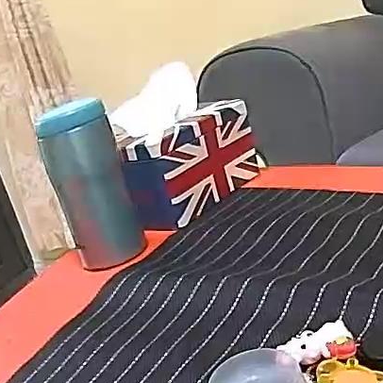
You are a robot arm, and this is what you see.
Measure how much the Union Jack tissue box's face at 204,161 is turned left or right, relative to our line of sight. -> Right by 53 degrees.
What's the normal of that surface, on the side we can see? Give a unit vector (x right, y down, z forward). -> x=0.79, y=-0.01, z=-0.62
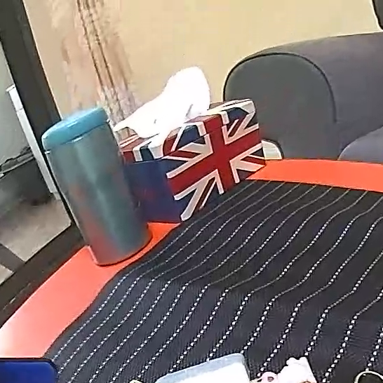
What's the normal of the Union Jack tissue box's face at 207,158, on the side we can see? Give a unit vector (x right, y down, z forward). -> x=0.72, y=0.03, z=-0.70
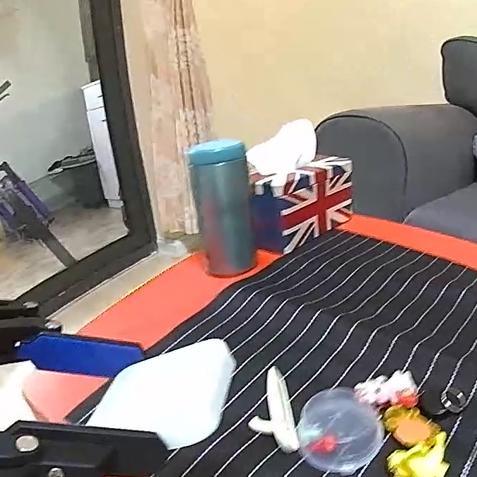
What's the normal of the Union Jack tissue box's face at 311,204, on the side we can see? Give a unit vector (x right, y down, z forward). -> x=0.72, y=0.17, z=-0.67
